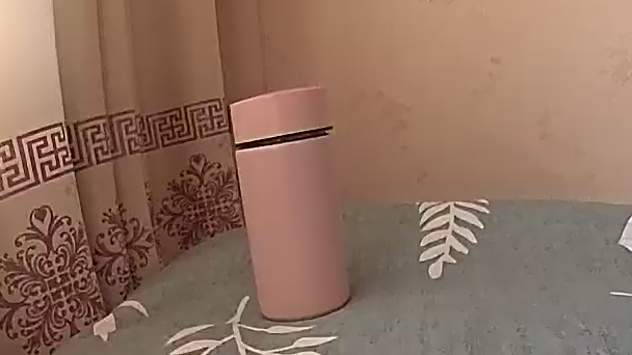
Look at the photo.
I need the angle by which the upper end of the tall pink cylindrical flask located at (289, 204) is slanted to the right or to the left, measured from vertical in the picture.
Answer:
Left by 9 deg
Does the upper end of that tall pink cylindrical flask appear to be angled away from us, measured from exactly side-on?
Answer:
No
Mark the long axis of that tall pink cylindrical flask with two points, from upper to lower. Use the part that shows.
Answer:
(274, 92) and (308, 318)
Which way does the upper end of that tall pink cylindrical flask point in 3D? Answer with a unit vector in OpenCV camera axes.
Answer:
[-0.15, -0.98, -0.12]
